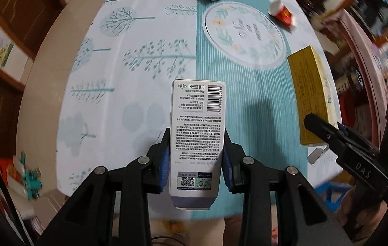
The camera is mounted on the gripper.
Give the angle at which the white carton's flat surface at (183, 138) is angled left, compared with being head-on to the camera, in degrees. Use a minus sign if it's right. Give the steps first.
Normal (right, down, forward): [-0.05, 0.09, -0.99]
Result: 7
